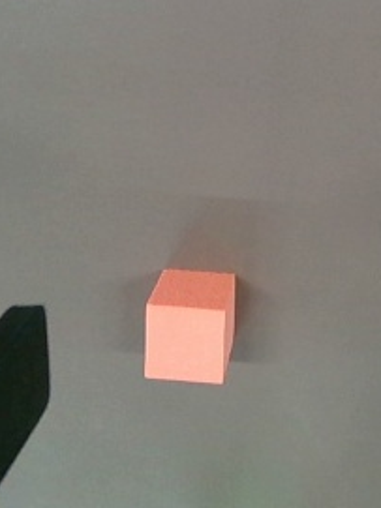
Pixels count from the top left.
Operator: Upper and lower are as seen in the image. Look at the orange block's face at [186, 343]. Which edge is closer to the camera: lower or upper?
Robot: the upper edge
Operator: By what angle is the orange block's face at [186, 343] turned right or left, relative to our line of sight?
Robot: 11 deg left
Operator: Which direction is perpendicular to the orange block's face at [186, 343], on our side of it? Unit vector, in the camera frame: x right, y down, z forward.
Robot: x=-0.17, y=0.42, z=-0.89
